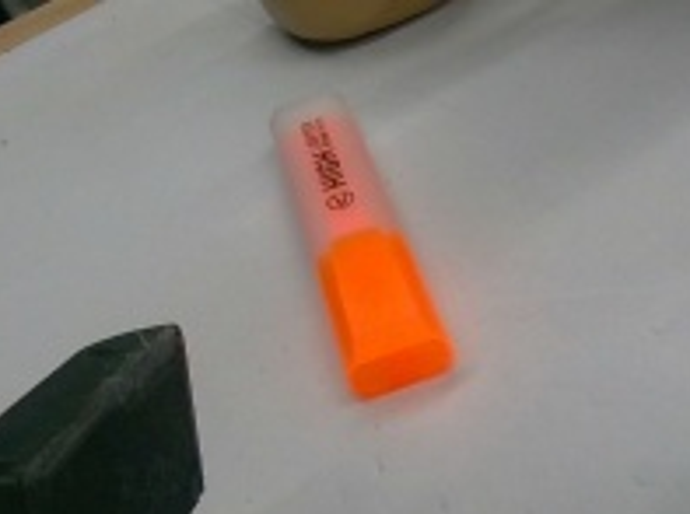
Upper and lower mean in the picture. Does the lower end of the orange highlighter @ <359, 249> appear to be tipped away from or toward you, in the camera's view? Toward me.
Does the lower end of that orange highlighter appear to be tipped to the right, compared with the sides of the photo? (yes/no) Yes.
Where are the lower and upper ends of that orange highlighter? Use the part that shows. <410, 384> and <304, 101>
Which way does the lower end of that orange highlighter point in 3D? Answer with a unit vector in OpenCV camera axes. x=0.20, y=0.58, z=-0.79
